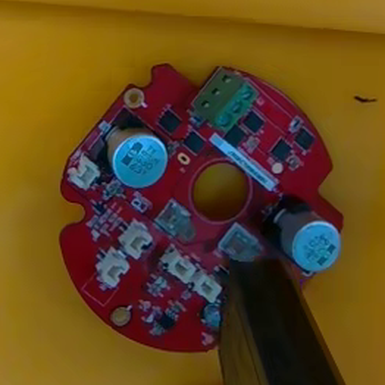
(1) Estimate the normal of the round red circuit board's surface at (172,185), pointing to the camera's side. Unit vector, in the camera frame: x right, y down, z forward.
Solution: (0.30, 0.34, -0.89)
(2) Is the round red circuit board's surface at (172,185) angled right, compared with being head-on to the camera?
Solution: yes
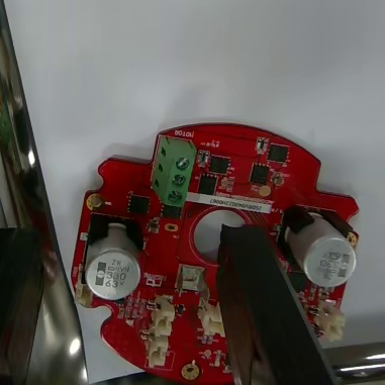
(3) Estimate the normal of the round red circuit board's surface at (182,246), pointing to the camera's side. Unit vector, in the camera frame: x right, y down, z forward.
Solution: (0.18, 0.42, -0.89)
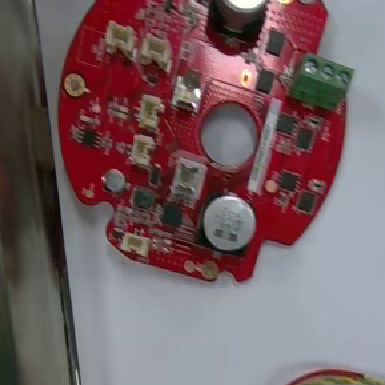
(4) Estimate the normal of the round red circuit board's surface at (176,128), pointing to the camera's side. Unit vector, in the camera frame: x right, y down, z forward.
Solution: (0.05, -0.10, -0.99)
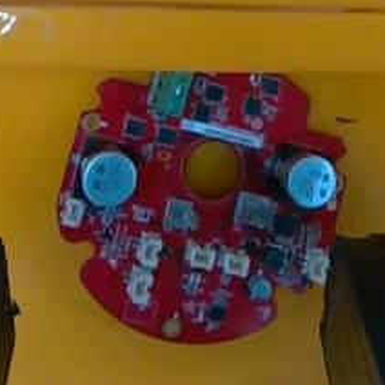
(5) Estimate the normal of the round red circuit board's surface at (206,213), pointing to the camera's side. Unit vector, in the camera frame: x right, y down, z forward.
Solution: (0.21, 0.26, -0.94)
